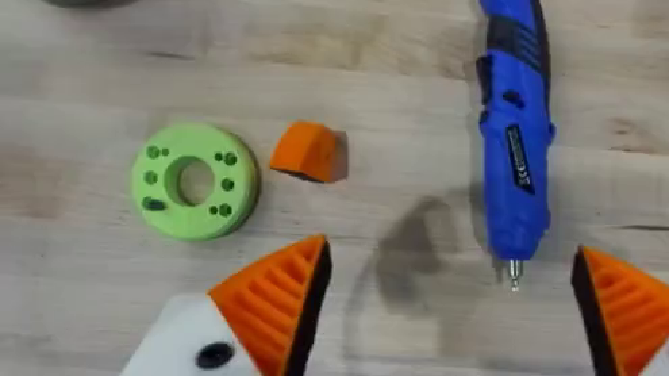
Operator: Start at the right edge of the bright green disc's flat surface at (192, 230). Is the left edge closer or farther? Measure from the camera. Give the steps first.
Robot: Normal (right, down, forward): [-0.21, -0.07, -0.97]
Result: farther
